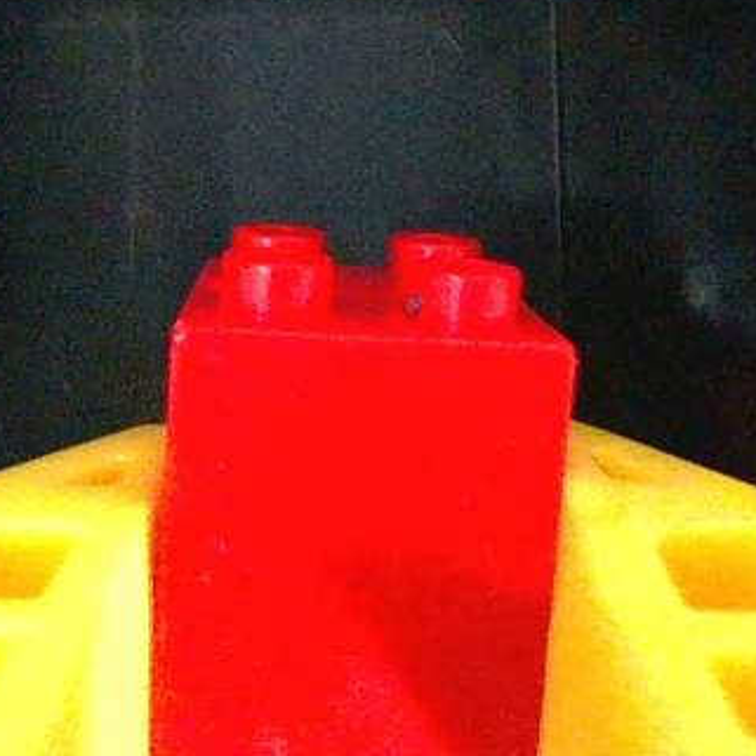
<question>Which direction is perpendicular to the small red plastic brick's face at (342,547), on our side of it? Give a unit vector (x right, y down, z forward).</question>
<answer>[0.07, 0.35, -0.94]</answer>
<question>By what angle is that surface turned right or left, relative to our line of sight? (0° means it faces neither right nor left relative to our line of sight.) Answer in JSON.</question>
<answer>{"direction": "right", "degrees": 2}</answer>
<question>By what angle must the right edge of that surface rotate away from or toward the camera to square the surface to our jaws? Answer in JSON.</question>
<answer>{"turn": "toward", "degrees": 3}</answer>
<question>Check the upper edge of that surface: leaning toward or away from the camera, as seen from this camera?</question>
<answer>toward</answer>
